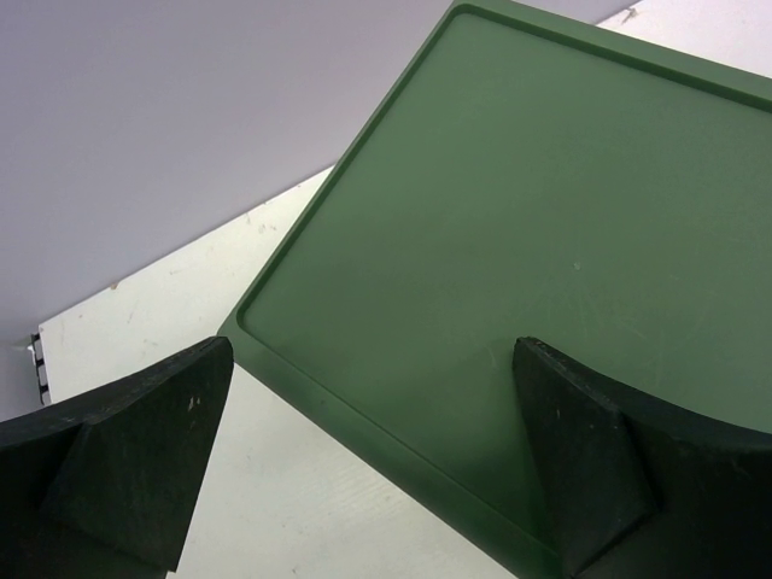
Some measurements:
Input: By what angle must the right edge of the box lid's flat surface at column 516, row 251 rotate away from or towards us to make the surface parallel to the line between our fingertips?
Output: Turn it 11 degrees away from us
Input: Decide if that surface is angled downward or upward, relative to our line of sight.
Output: Up
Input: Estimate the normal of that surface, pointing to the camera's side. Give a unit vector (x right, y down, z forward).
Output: (-0.21, -0.31, -0.93)
